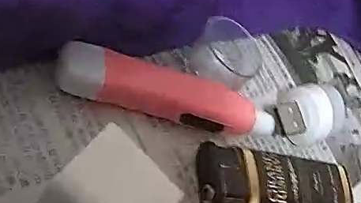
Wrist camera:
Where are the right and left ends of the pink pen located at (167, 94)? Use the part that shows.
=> (274, 127) and (57, 64)
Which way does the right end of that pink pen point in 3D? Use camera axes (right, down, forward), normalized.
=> [0.85, 0.23, 0.48]
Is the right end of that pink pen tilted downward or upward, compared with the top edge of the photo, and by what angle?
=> down by 16 degrees
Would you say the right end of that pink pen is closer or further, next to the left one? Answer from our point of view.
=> further
